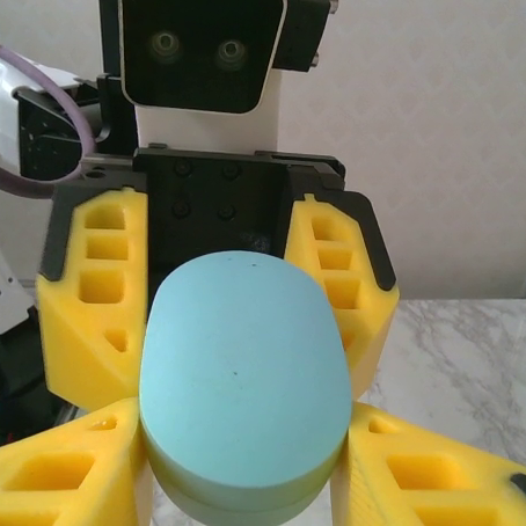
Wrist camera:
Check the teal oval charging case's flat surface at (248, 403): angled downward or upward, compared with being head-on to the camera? upward
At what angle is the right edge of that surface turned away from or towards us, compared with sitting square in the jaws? away from us by 5°
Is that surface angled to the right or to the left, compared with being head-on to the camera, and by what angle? to the right by 5°
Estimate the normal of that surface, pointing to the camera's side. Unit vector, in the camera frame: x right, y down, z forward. [0.11, -0.59, -0.80]
